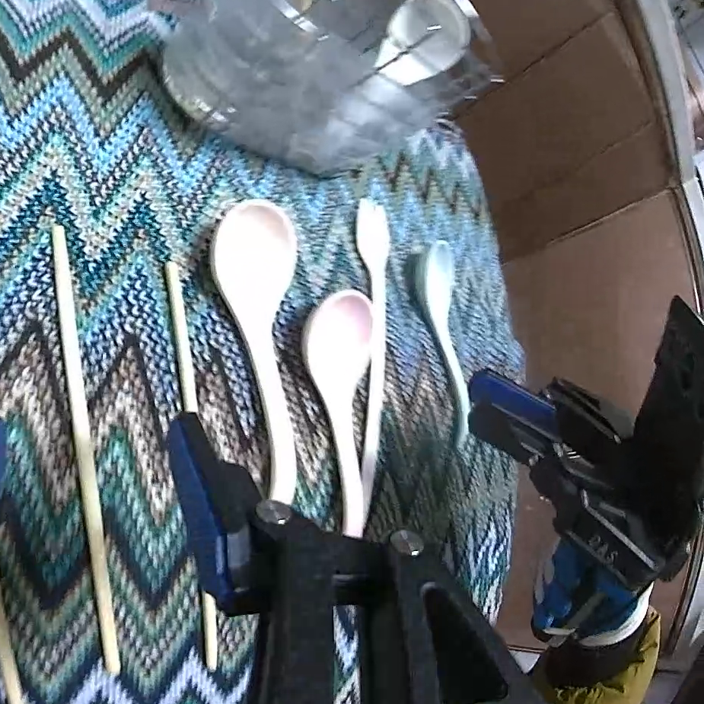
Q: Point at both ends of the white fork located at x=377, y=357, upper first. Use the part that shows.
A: x=371, y=198 and x=361, y=515
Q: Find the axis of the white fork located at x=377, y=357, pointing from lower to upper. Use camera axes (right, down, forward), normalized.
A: (0.03, -0.98, 0.20)
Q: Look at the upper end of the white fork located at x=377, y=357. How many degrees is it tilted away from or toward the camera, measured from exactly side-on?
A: 12 deg away
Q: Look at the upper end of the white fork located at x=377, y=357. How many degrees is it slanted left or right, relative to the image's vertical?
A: 2 deg right
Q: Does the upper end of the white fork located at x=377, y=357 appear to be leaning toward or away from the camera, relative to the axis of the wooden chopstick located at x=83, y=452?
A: Away
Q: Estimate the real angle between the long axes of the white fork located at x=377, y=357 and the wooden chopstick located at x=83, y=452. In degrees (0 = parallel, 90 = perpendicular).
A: 17 deg
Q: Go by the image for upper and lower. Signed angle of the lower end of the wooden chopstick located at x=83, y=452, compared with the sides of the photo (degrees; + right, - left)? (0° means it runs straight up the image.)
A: 7
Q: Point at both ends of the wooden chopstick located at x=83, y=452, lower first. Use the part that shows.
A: x=114, y=674 and x=57, y=224
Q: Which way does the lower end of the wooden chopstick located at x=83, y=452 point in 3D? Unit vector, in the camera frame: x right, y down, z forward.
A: (0.18, 0.98, 0.00)
